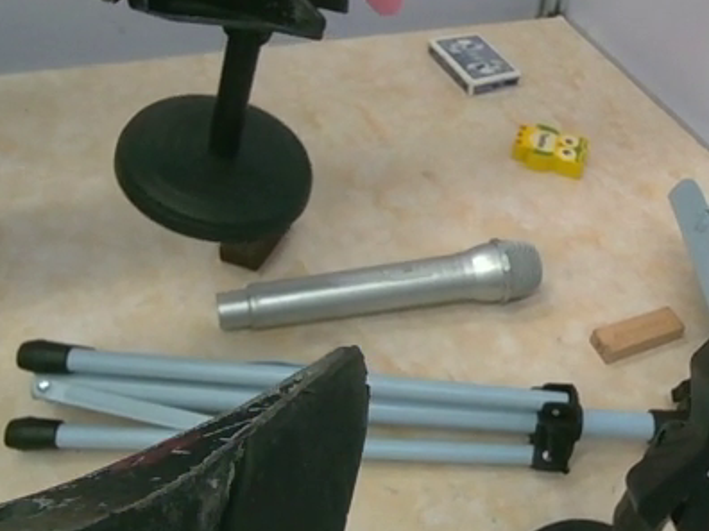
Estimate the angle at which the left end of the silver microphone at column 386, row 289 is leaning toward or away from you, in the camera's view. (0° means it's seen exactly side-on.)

8 degrees toward me

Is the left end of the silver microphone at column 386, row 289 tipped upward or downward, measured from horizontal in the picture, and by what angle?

9 degrees downward

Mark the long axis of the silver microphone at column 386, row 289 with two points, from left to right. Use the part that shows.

column 217, row 315 and column 541, row 265

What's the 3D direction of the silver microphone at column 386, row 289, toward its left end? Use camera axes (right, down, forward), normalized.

(-0.99, 0.14, -0.09)

